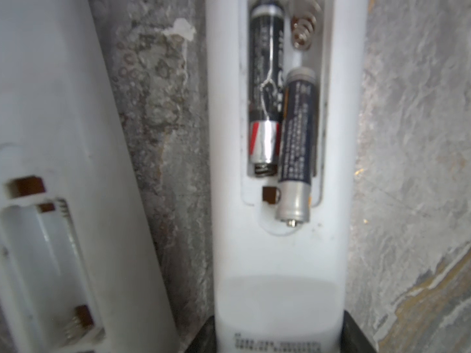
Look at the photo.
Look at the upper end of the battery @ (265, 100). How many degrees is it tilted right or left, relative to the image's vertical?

2° right

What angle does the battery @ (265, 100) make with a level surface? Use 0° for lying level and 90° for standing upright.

7°

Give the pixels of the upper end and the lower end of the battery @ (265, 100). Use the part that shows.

(269, 0) and (262, 176)

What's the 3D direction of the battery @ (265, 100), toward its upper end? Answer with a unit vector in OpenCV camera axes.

[0.05, -1.00, 0.05]

